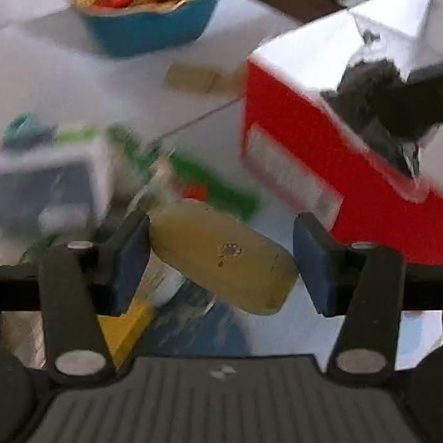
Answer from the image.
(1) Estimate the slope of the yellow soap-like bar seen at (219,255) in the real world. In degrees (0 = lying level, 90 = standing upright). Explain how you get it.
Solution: Ends: right (287,297); left (151,210)
Axis, left to right (right, down, forward): (0.82, 0.51, -0.26)
Up: (0.03, -0.59, -0.81)
Result: 4 degrees.
